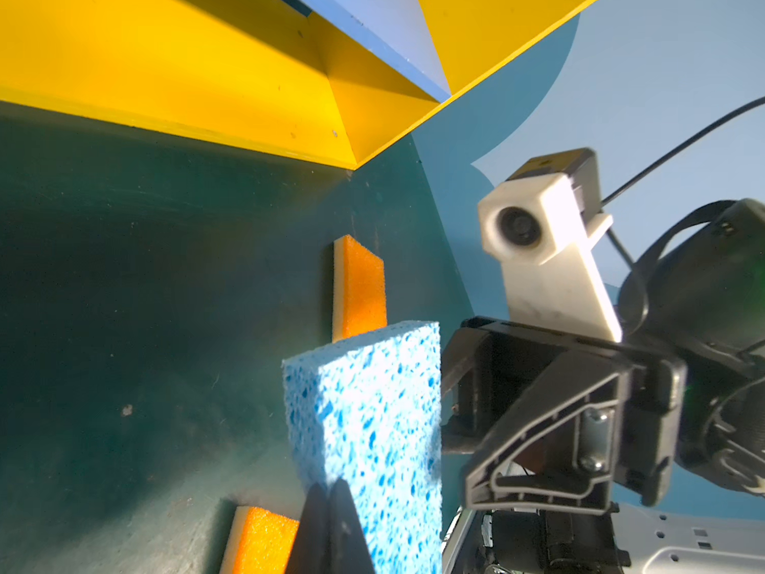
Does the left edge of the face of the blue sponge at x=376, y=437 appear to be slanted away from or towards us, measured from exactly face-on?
Towards us.

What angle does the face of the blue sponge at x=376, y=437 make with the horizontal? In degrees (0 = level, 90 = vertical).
21 deg.

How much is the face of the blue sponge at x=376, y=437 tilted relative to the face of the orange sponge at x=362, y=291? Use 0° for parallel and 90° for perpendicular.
20 deg.

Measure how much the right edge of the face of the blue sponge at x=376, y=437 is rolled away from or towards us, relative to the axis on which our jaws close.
Away from us by 39 deg.

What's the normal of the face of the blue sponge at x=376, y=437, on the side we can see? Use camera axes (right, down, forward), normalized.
(0.75, 0.04, -0.66)

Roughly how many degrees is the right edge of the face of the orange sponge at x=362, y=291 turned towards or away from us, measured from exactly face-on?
Away from us by 54 deg.

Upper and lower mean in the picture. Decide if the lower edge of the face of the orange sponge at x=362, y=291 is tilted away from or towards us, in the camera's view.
Towards us.

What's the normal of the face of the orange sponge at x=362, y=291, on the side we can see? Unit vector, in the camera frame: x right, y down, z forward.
(0.81, -0.28, -0.52)

